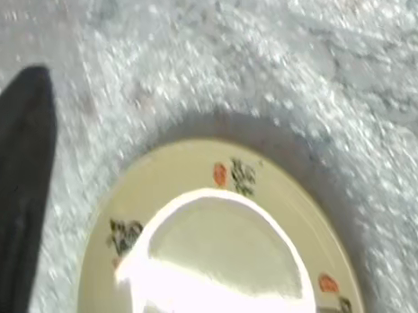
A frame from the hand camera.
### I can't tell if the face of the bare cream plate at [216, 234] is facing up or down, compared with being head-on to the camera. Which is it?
Down.

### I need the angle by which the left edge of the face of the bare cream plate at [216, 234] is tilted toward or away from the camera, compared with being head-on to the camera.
Away from the camera by 21 degrees.

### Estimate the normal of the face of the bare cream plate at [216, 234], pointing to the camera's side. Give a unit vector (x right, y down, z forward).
(-0.35, 0.31, -0.88)

